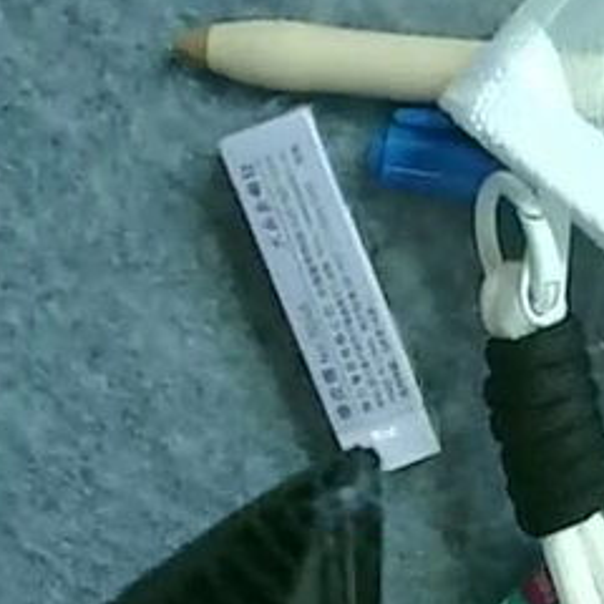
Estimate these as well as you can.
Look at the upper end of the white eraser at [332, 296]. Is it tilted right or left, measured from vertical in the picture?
left
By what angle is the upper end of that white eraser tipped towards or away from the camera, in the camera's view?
9 degrees towards
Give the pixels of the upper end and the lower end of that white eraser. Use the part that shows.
[261, 123] and [403, 467]
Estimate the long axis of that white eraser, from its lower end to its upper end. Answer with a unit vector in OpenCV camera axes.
x=-0.38, y=-0.91, z=-0.14
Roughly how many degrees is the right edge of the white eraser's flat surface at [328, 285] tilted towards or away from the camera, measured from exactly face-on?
5 degrees towards
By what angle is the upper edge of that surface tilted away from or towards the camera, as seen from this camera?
10 degrees towards
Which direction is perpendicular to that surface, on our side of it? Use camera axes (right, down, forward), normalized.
x=-0.10, y=0.20, z=-0.98
